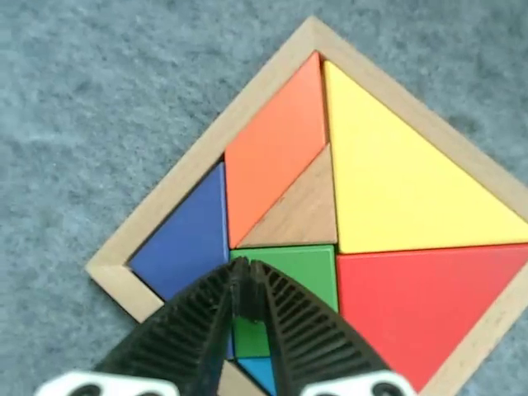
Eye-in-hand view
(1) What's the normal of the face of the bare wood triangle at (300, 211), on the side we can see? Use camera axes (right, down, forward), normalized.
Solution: (-0.06, -0.11, -0.99)
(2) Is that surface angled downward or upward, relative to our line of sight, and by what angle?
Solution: 4 degrees up
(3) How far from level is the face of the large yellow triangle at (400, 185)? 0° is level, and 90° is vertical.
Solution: 1 degree
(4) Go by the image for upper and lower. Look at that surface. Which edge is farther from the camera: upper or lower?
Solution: upper
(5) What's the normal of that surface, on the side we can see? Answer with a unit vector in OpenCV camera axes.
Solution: (-0.03, -0.12, -0.99)
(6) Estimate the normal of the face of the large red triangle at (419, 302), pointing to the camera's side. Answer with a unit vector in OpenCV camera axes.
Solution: (-0.02, -0.10, -0.99)
